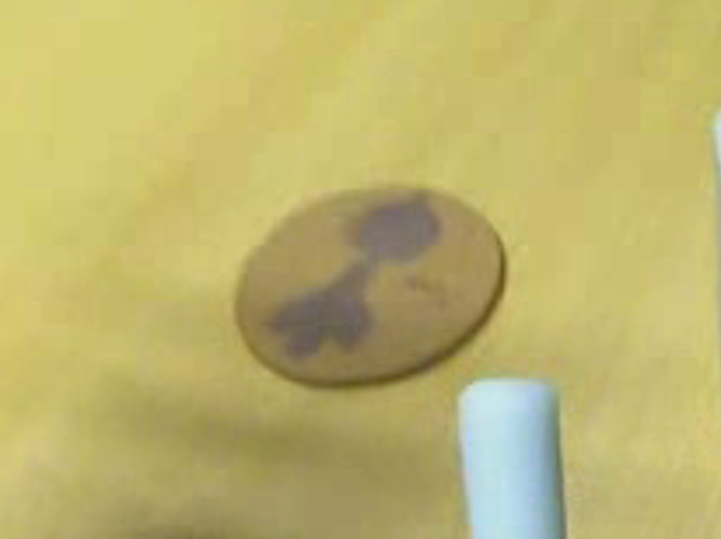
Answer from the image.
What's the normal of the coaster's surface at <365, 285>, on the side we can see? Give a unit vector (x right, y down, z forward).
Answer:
(-0.24, -0.69, -0.68)
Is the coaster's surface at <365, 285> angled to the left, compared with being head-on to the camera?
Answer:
Yes
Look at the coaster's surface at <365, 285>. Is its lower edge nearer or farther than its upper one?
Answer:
Nearer
